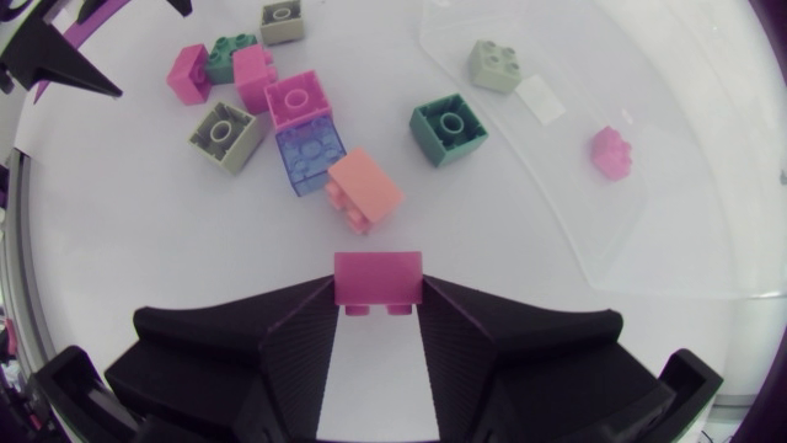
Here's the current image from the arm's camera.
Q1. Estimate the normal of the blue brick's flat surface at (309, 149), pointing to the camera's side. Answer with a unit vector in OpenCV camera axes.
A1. x=0.13, y=-0.20, z=-0.97

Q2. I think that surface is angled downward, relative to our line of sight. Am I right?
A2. no

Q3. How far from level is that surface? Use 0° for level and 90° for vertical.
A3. 1°

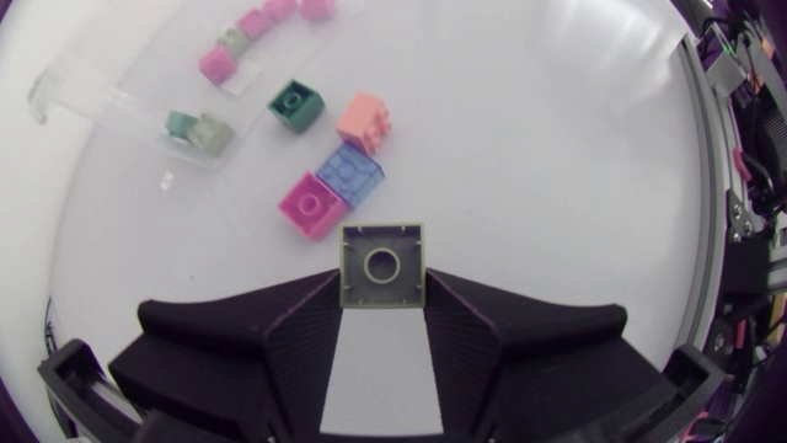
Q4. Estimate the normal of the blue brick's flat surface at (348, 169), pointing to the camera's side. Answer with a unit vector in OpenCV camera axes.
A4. x=-0.10, y=-0.22, z=-0.97

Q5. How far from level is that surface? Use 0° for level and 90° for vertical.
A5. 1°

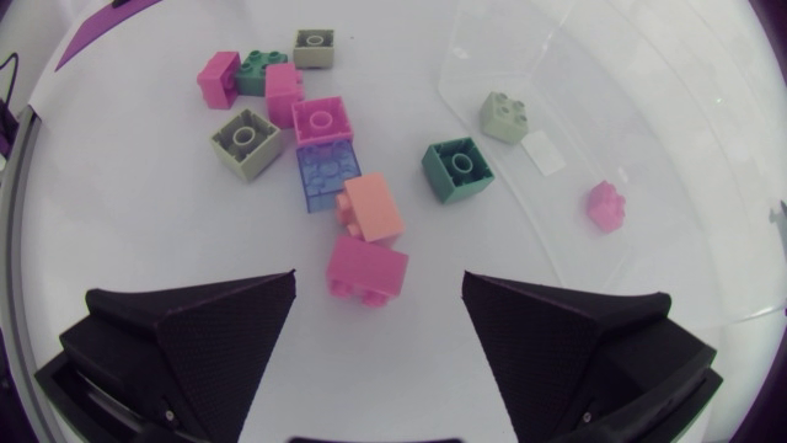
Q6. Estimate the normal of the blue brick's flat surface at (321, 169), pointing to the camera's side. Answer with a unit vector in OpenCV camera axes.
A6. x=0.22, y=-0.35, z=-0.91

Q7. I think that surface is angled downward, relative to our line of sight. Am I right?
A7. no

